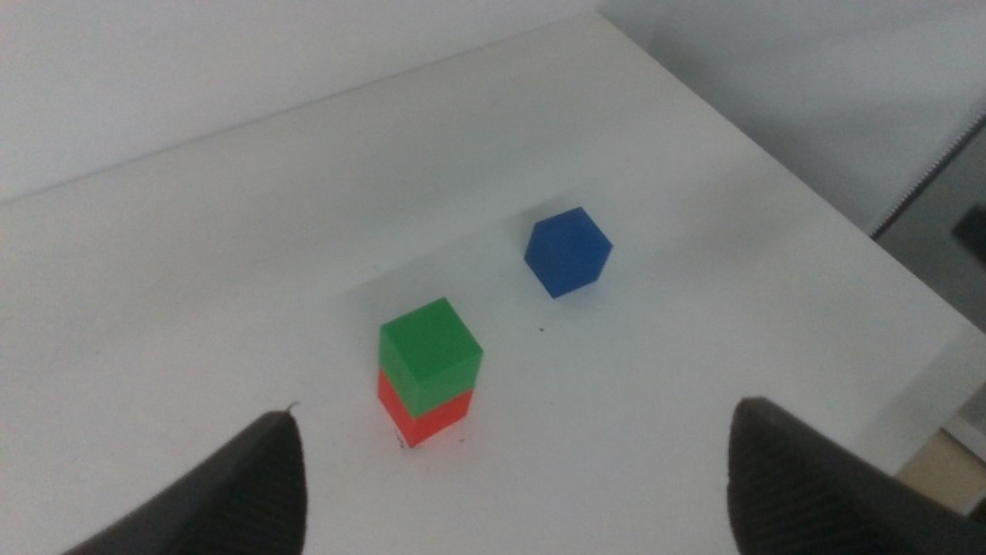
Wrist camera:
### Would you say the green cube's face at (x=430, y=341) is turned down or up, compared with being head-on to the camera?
Up

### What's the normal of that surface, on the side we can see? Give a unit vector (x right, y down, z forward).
x=0.12, y=-0.54, z=-0.83

